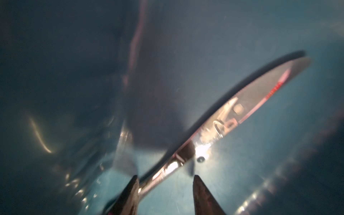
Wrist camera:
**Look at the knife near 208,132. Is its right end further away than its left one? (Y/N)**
N

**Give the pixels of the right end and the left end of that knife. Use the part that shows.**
302,51 and 136,195

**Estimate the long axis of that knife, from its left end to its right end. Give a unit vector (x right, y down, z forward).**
[0.70, -0.68, -0.22]

